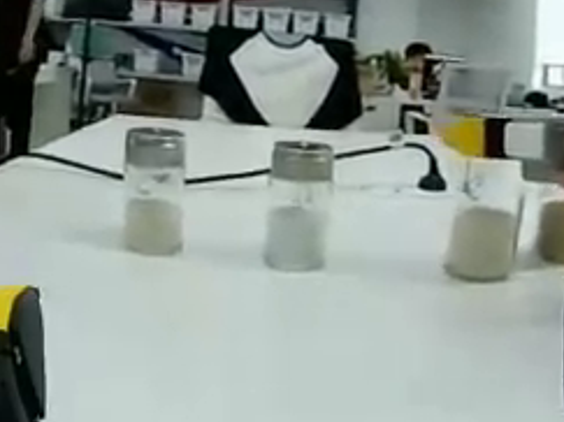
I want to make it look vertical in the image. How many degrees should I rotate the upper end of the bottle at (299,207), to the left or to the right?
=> Turn it 4 deg to the left
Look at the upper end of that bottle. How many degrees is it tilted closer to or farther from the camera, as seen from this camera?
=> 17 deg closer to the camera
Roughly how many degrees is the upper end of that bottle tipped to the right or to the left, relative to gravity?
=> 0 deg
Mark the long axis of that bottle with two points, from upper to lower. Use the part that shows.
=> (304,143) and (294,271)
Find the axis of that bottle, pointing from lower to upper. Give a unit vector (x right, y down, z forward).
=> [0.07, -0.95, -0.29]
